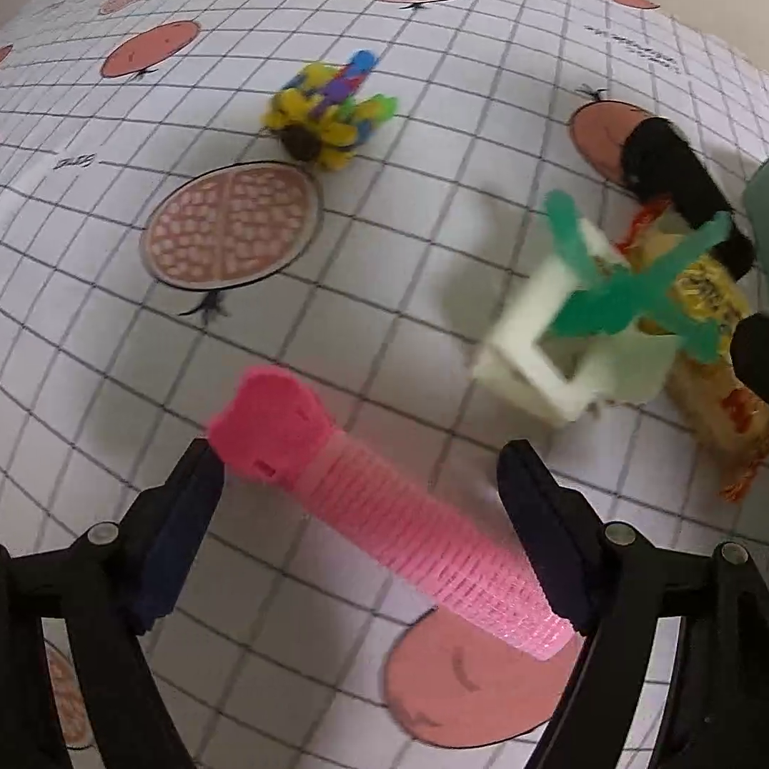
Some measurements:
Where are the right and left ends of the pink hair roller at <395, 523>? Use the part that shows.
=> <570, 637> and <230, 390>
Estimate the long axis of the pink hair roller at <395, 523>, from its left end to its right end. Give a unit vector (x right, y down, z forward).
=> x=0.78, y=0.62, z=0.03
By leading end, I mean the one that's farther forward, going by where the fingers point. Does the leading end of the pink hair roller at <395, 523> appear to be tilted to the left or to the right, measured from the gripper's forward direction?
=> to the left
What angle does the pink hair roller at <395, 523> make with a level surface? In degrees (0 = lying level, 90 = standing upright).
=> 11 deg
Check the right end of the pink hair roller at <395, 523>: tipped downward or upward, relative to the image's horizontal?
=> downward
